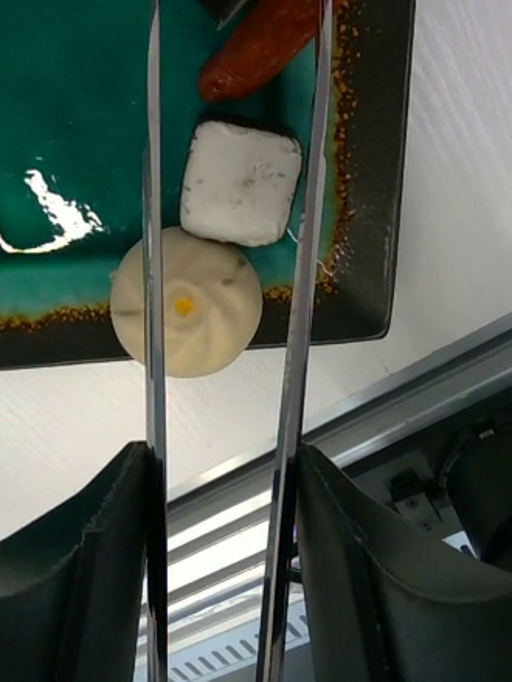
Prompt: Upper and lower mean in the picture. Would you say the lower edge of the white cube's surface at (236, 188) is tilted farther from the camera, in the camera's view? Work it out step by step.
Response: Normal (right, down, forward): x=0.03, y=0.46, z=-0.89
Result: yes

